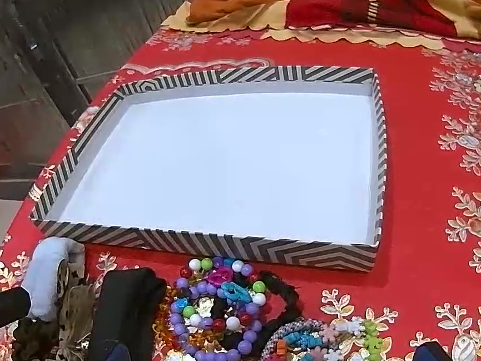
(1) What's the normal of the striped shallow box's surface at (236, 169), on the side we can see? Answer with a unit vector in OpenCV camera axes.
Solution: (-0.22, -0.65, -0.72)
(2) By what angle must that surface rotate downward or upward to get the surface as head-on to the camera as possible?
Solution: turn it 44 degrees down
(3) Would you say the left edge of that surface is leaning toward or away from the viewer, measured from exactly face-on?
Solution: away
